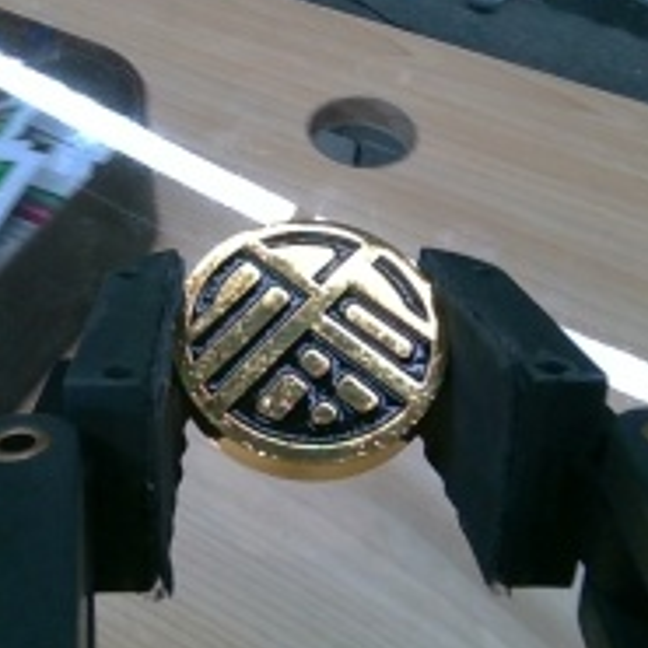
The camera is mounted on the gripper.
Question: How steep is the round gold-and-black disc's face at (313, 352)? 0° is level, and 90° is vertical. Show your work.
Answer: Normal (right, down, forward): (0.01, -0.46, -0.89)
Up: (0.09, -0.58, -0.81)
Result: 9 deg

